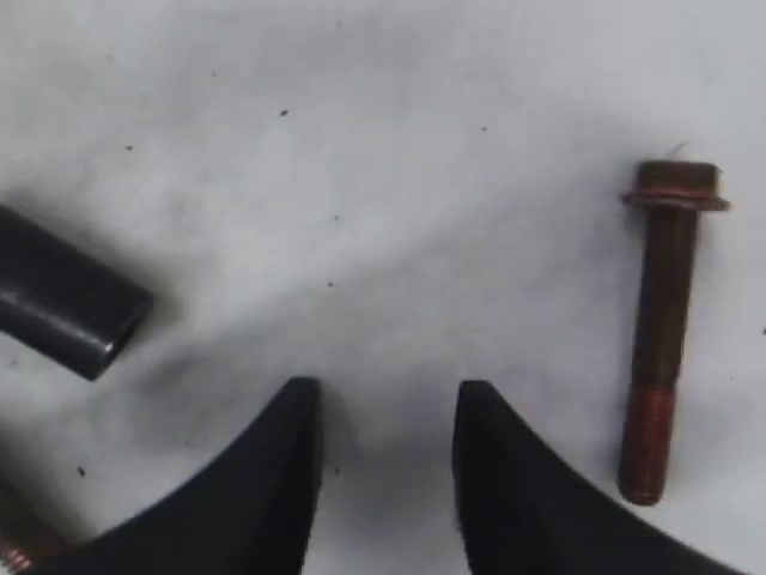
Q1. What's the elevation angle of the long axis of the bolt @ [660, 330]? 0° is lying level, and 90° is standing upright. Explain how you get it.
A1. Ends: upper [681, 161]; lower [640, 505]
Axis, lower to upper (right, down, forward): (0.09, -0.99, -0.11)
Up: (0.18, 0.13, -0.98)
Result: 0 degrees

